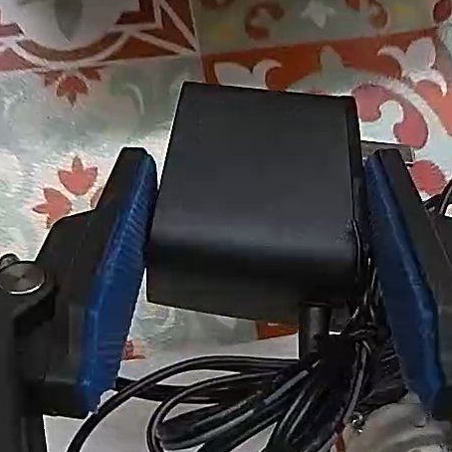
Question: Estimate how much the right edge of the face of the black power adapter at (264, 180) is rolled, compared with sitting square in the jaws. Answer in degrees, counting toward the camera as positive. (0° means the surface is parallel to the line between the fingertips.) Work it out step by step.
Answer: Normal (right, down, forward): x=0.01, y=-0.53, z=-0.85
Line between the fingertips: x=1.00, y=0.01, z=-0.04
Result: -2

